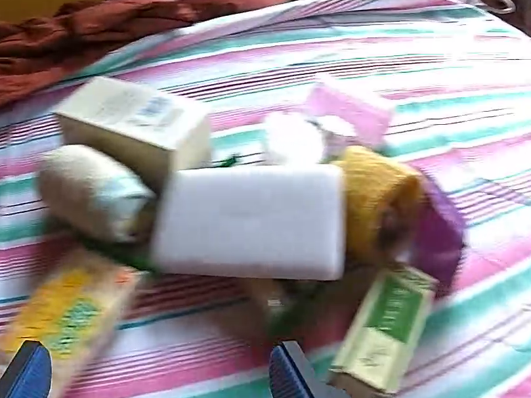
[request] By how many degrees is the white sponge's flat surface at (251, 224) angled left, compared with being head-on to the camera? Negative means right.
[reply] 13
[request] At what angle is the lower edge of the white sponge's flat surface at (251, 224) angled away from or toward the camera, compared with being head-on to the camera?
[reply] Toward by 22 degrees
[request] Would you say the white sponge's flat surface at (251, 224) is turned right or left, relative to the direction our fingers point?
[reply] Left
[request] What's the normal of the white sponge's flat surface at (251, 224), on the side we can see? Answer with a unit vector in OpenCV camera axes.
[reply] [-0.17, -0.42, -0.89]
